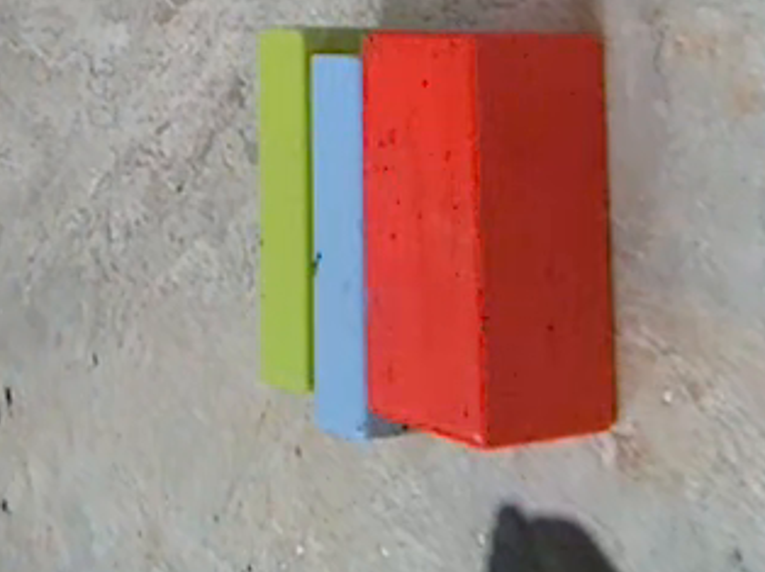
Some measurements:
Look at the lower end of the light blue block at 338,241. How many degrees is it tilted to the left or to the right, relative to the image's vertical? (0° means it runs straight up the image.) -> to the right by 1°
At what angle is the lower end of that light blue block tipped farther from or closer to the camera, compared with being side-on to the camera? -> farther from the camera by 7°
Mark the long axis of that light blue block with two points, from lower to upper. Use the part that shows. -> 341,436 and 334,57
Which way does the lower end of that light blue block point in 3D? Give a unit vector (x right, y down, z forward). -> (0.00, 0.99, 0.14)
